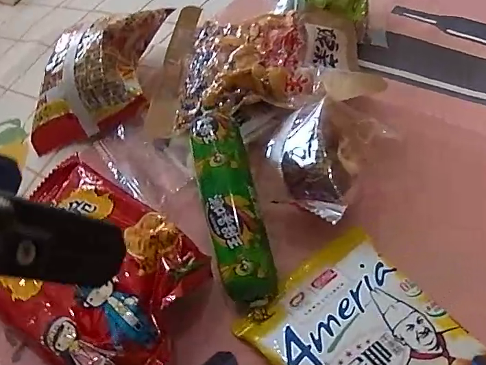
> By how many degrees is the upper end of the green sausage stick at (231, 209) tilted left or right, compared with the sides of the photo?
13° left
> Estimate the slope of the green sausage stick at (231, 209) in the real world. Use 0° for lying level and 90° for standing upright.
16°
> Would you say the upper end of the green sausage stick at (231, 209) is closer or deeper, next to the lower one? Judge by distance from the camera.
Deeper
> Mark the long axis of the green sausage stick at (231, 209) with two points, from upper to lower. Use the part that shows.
(210, 111) and (254, 307)
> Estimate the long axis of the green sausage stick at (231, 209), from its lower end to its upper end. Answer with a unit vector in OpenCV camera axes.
[-0.21, -0.88, 0.42]
